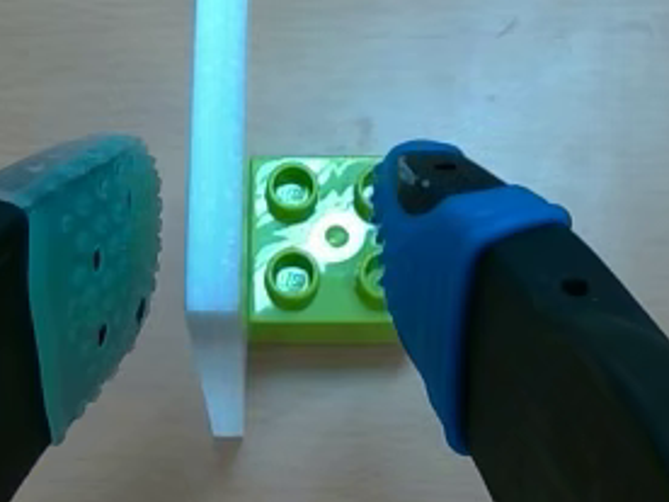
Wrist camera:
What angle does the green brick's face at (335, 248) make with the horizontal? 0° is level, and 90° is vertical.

5°

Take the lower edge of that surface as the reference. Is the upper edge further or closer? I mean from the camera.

further

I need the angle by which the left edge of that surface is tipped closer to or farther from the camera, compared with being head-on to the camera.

1° closer to the camera

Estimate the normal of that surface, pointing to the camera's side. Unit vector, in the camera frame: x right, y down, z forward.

x=0.02, y=-0.19, z=-0.98

